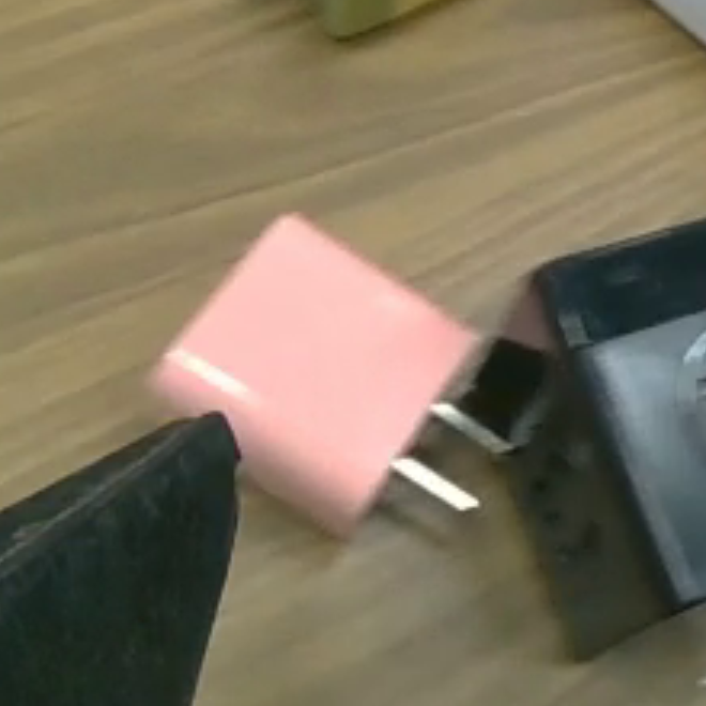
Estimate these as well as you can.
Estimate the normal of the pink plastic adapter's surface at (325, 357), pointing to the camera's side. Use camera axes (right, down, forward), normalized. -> (0.10, -0.37, -0.93)
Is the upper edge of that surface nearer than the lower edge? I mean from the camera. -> No
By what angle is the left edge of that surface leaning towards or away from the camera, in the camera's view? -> Towards by 5 degrees
